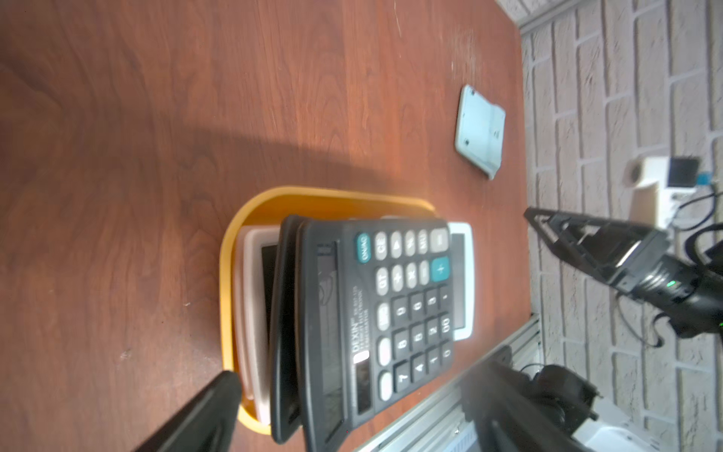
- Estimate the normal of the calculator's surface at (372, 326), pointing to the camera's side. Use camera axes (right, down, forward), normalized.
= [0.63, -0.05, -0.77]
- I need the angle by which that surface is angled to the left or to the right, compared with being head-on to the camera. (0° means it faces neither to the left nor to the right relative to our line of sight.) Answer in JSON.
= {"direction": "right", "degrees": 43}
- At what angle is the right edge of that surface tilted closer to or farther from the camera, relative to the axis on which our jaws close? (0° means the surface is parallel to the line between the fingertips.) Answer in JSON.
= {"direction": "farther", "degrees": 38}
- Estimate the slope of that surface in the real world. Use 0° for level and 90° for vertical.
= 1 deg.
